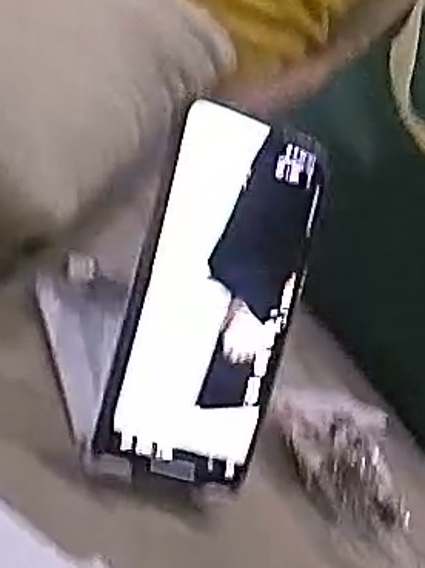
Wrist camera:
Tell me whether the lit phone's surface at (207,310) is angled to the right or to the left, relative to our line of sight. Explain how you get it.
Normal (right, down, forward): x=0.45, y=0.16, z=-0.88
Result: to the right
